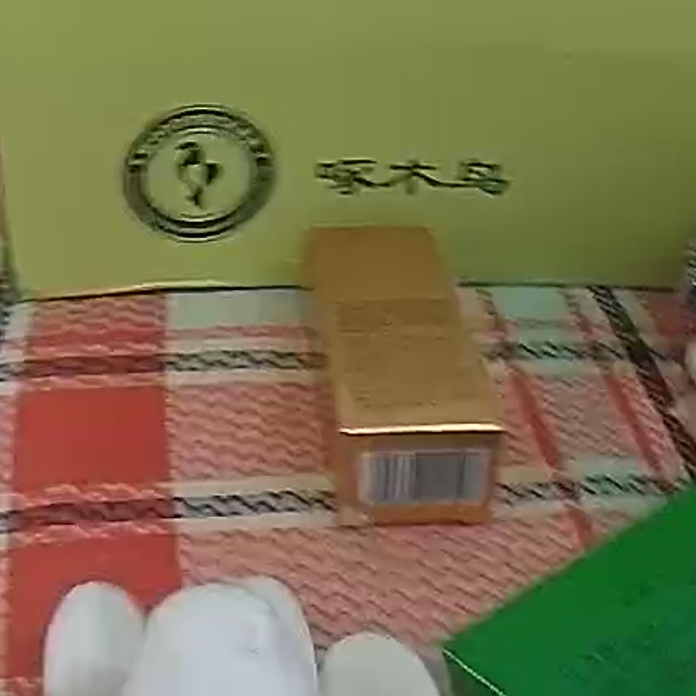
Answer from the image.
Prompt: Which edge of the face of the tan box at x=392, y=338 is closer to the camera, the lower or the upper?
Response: Lower

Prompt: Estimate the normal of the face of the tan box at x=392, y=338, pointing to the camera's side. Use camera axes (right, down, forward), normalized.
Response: x=0.02, y=-0.84, z=-0.54

